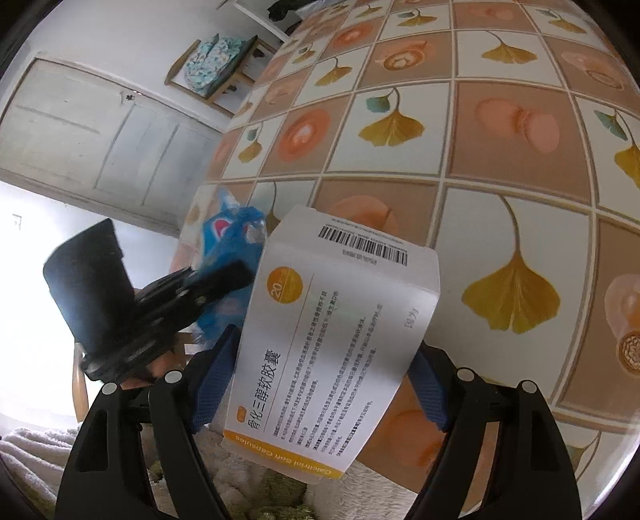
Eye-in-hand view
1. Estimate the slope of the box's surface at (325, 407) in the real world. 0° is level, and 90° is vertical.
35 degrees
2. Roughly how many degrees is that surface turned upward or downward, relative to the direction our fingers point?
11 degrees upward
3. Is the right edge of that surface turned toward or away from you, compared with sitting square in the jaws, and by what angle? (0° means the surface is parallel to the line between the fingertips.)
8 degrees toward me
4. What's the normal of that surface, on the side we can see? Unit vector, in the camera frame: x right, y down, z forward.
(-0.12, 0.04, -0.99)
